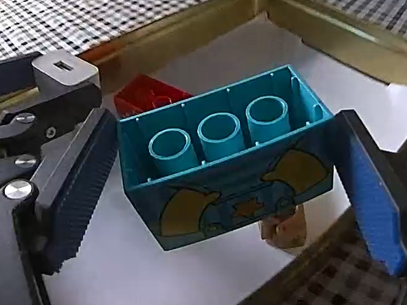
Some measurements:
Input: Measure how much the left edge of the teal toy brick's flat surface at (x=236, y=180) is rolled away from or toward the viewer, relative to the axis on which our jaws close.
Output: Toward the viewer by 16 degrees
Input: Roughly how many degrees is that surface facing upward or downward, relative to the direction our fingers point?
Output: Downward by 7 degrees
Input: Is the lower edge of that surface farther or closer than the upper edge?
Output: Farther
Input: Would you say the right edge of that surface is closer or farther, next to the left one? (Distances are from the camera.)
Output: Farther
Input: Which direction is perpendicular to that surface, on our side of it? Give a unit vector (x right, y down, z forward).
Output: [0.23, 0.66, -0.72]
